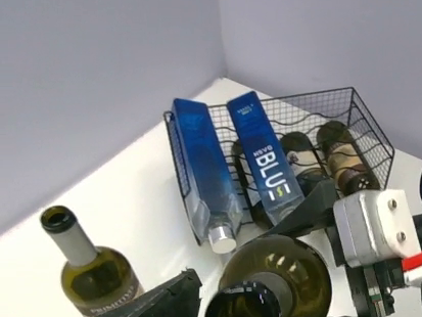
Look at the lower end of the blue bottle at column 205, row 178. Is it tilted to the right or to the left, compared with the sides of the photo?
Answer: to the right
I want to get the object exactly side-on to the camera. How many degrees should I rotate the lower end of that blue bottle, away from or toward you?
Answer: turn it 45 deg away from me
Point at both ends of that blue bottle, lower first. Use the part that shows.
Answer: column 225, row 253 and column 184, row 97
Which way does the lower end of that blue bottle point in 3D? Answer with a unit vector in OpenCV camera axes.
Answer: x=0.17, y=0.68, z=-0.72
